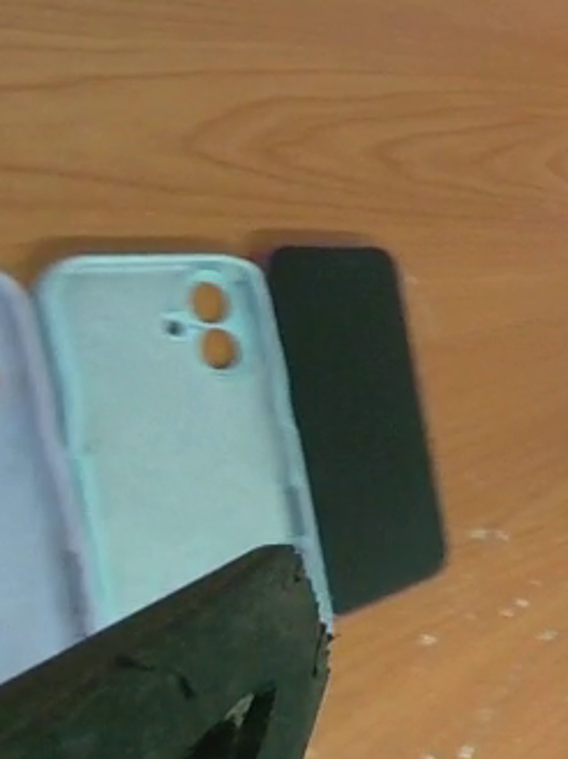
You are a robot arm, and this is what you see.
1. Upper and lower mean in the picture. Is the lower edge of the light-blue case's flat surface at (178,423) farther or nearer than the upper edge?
Nearer.
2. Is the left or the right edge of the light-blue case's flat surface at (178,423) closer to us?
Left.
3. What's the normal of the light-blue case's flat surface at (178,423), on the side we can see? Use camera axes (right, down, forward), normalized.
(0.60, -0.19, -0.78)
